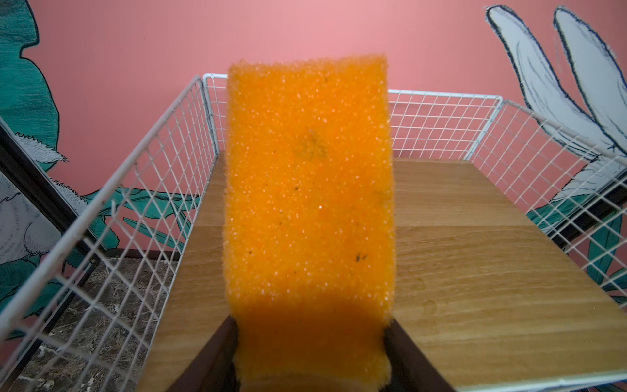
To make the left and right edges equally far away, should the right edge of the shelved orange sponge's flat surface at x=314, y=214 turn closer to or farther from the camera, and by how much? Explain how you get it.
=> Normal (right, down, forward): [0.01, -0.07, -1.00]
Result: Turn it closer to the camera by 1°.
